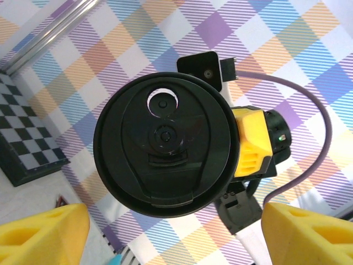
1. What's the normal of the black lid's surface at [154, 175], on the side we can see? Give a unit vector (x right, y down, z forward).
x=0.00, y=-0.09, z=-1.00
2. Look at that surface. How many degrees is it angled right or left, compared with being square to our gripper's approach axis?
left by 1°
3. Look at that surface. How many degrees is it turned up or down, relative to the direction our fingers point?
up by 31°
